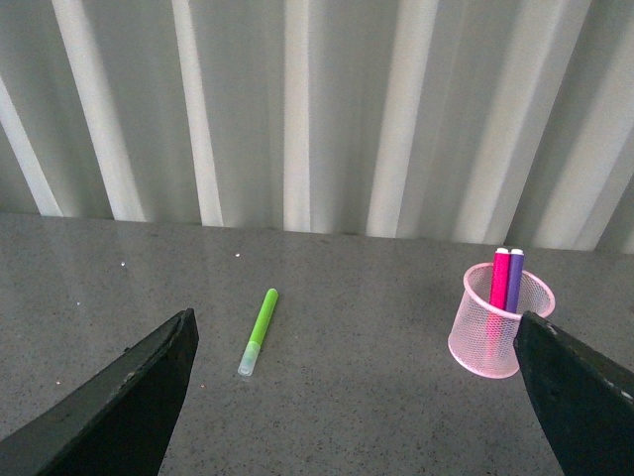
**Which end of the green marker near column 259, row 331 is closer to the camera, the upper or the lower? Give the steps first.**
Ends: upper column 274, row 289; lower column 243, row 375
Axis, lower to upper (right, down, forward): (0.14, -0.54, 0.83)
Result: lower

